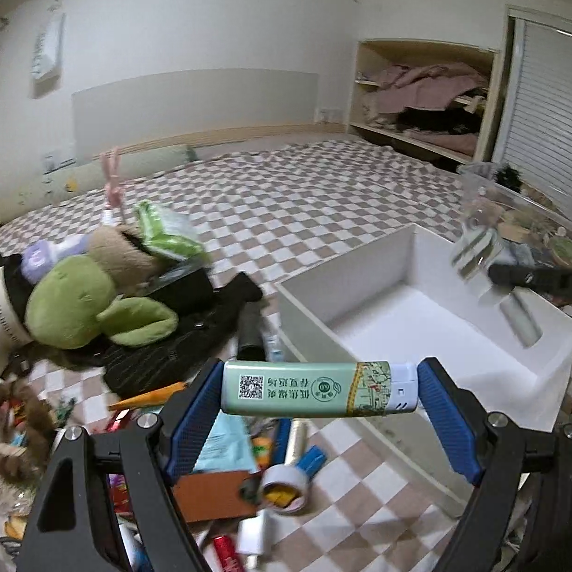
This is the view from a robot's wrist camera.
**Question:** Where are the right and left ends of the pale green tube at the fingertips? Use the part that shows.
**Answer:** 418,386 and 221,388

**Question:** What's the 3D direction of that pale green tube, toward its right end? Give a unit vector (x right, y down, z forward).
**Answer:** x=1.00, y=0.01, z=-0.08

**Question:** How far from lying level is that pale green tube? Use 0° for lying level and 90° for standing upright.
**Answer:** 2 degrees

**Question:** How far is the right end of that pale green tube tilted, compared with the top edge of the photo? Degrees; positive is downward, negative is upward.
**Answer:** -1

